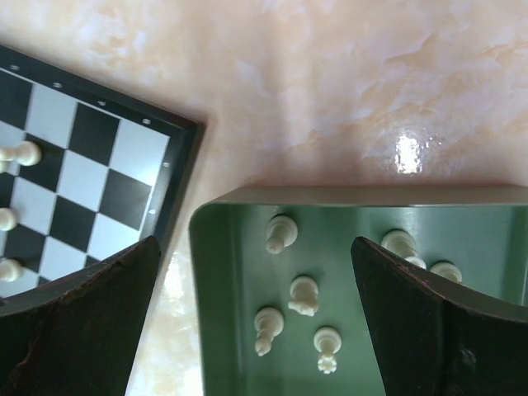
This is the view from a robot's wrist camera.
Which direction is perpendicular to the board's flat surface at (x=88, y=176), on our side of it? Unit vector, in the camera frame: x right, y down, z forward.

(-0.17, 0.17, -0.97)

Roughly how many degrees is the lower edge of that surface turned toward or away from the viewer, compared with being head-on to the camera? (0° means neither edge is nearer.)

Away from the viewer by 9 deg.

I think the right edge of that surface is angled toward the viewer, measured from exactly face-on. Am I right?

Yes.

